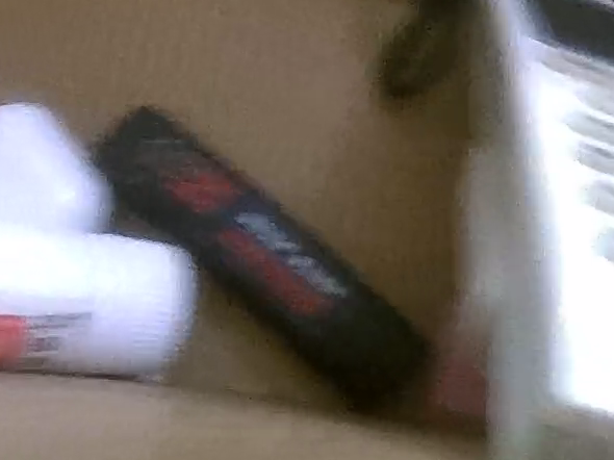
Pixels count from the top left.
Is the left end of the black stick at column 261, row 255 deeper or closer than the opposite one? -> Deeper.
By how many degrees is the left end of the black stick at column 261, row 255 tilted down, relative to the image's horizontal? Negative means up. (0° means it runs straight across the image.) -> -40
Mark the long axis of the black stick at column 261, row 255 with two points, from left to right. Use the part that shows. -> column 104, row 133 and column 411, row 389
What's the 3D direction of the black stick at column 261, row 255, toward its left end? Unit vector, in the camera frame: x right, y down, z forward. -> (-0.73, -0.64, 0.24)
